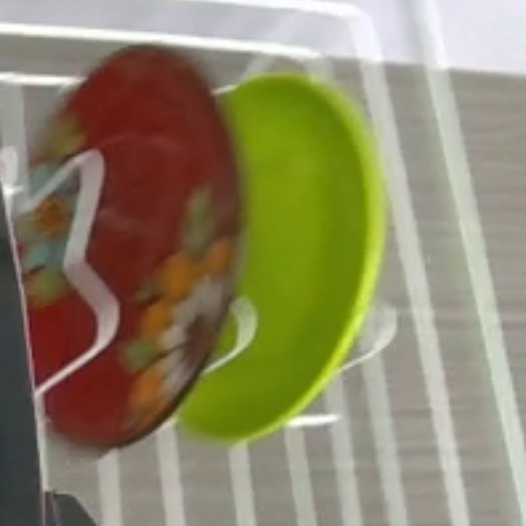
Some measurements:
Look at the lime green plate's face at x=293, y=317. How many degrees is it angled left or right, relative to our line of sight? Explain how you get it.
Normal (right, down, forward): (-0.69, -0.27, -0.67)
Result: 43° left
